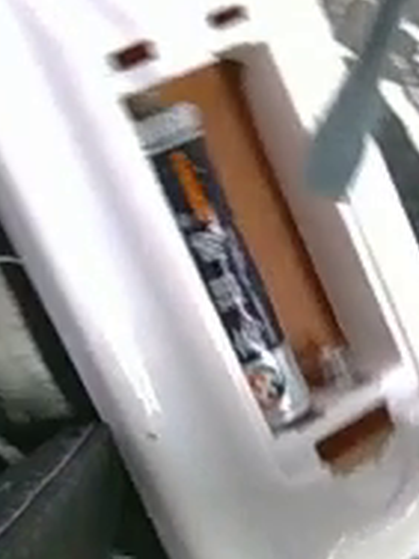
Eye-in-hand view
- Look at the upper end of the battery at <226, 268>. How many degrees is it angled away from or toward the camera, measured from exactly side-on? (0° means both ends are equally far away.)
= 7 degrees toward
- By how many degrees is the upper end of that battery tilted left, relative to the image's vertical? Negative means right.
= 23
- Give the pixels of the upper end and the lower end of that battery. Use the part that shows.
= <159, 110> and <293, 424>
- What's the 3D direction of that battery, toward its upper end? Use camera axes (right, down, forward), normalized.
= [-0.39, -0.91, -0.12]
